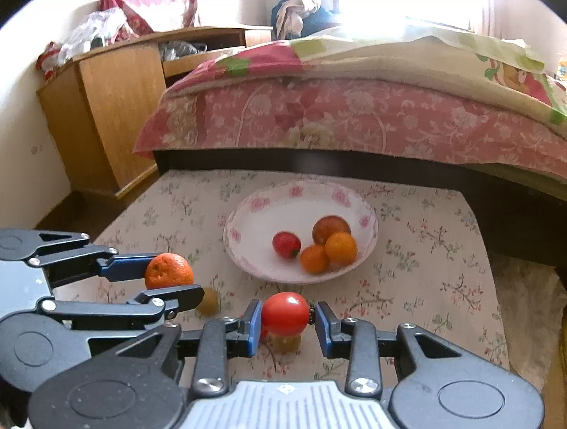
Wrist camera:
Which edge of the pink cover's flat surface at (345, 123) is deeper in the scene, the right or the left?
The left edge
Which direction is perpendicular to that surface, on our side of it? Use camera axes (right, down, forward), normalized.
x=-0.37, y=0.30, z=-0.88
